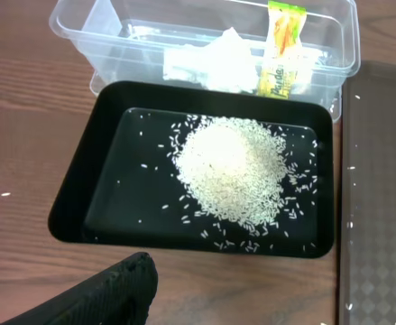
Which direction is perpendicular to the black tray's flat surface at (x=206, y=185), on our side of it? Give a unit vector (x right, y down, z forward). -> (-0.14, -0.42, -0.90)
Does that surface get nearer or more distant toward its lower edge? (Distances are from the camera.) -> Nearer
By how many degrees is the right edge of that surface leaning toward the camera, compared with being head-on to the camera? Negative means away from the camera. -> 7
